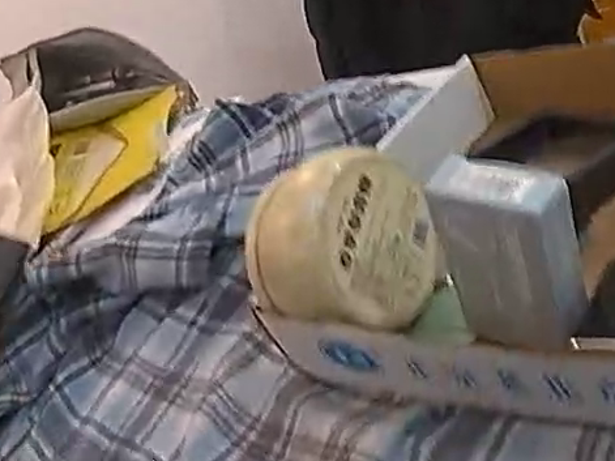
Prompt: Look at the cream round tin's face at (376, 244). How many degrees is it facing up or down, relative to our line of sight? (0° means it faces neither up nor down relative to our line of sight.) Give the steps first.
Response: Normal (right, down, forward): (0.53, -0.10, -0.84)
Result: 6° up

